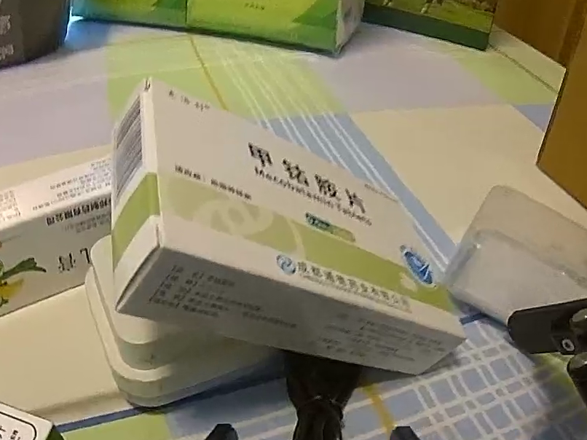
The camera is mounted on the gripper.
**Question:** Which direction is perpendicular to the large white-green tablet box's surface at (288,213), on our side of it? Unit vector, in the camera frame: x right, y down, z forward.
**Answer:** [0.62, -0.63, -0.47]

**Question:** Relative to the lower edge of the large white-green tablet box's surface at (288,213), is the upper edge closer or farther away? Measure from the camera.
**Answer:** Farther away.

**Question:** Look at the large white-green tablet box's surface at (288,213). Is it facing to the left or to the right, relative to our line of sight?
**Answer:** Right.

